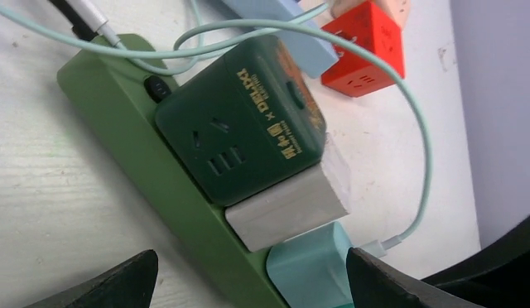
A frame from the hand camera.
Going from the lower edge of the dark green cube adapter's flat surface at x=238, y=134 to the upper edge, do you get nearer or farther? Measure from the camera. nearer
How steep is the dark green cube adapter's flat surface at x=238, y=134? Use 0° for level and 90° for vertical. 63 degrees
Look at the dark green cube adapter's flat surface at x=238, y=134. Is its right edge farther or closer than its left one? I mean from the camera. closer
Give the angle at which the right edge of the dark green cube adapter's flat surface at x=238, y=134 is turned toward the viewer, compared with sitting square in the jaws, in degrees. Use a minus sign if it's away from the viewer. 12
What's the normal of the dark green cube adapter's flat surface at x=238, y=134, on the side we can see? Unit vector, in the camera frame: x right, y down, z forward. [-0.21, 0.32, -0.92]
